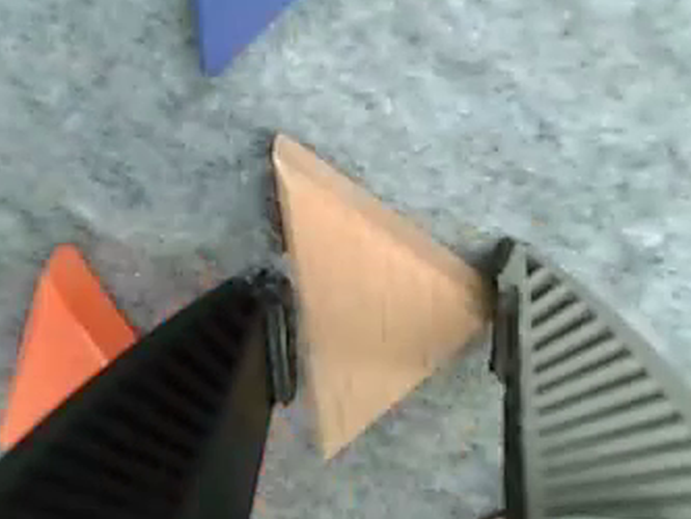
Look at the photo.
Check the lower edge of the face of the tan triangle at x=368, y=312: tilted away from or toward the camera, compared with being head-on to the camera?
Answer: Away from the camera
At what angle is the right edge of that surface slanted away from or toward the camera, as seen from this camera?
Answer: 6° toward the camera
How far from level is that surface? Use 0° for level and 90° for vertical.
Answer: 4°
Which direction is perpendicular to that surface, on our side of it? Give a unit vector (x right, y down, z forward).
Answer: (-0.09, 0.65, -0.76)
